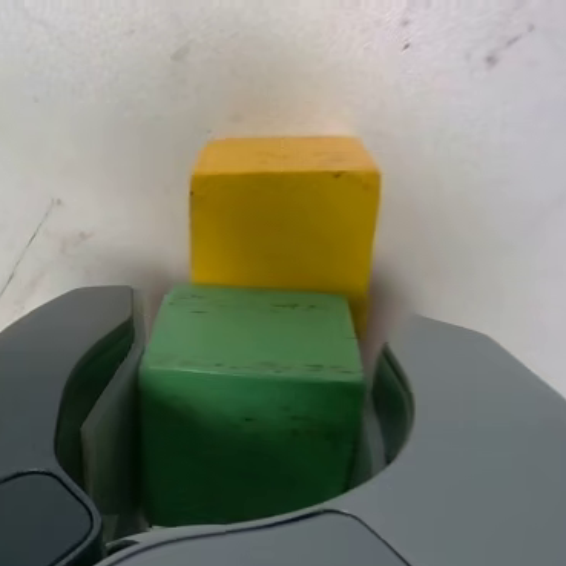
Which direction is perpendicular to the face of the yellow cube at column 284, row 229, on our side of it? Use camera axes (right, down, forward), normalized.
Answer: x=0.04, y=0.30, z=-0.95
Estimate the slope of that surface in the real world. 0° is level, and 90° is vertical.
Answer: 5 degrees.
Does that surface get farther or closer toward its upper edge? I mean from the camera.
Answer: Closer.
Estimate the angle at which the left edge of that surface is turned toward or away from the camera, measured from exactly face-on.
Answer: Toward the camera by 3 degrees.
